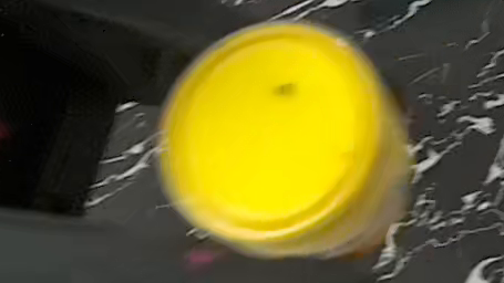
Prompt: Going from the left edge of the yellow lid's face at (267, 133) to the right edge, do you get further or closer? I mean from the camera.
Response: closer

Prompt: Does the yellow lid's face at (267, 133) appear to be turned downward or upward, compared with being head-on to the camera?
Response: up

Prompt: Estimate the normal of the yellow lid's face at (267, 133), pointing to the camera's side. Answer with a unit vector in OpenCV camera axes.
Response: x=-0.49, y=-0.44, z=-0.75

